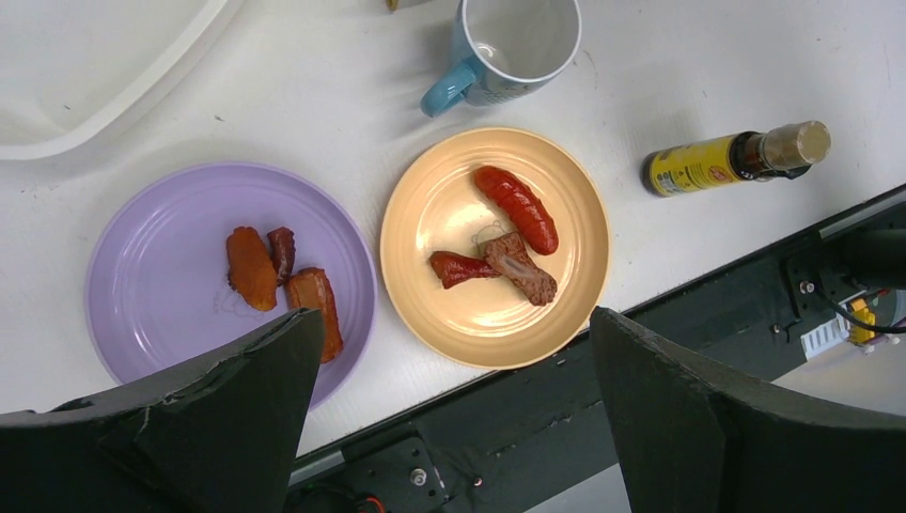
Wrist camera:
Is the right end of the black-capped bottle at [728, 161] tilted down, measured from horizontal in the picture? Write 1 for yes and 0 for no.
0
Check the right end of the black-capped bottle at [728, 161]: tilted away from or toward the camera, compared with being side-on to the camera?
Toward.
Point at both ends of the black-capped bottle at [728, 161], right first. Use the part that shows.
[831, 144] and [641, 176]
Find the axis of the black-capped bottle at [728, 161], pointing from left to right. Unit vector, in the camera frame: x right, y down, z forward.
x=0.31, y=0.04, z=-0.95
